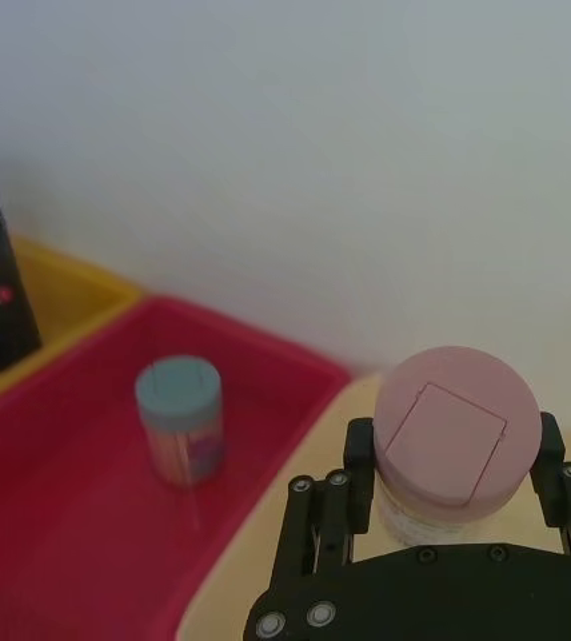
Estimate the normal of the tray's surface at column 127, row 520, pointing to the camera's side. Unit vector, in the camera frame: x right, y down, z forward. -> [0.03, -0.74, -0.67]
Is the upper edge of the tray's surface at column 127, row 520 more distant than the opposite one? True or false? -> True.
